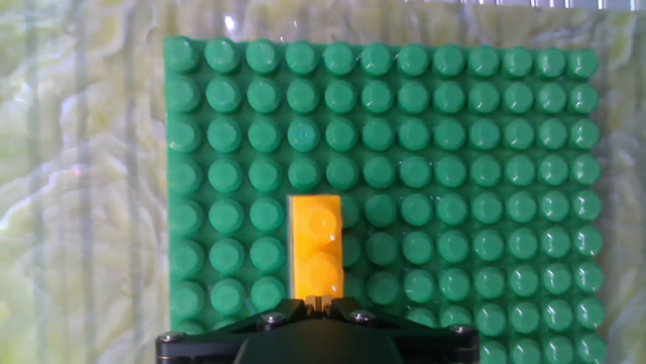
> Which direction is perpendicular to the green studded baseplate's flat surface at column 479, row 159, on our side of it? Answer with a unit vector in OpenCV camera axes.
x=0.13, y=-0.02, z=-0.99
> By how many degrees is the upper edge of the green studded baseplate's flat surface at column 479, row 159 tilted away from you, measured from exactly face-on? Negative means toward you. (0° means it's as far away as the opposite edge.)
4
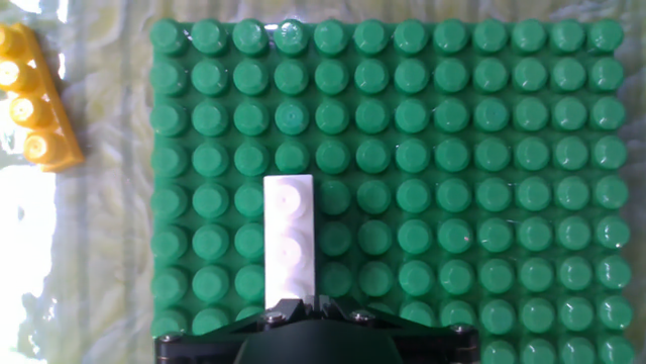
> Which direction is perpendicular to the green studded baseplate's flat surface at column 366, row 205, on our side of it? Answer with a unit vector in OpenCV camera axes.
x=0.02, y=-0.05, z=-1.00
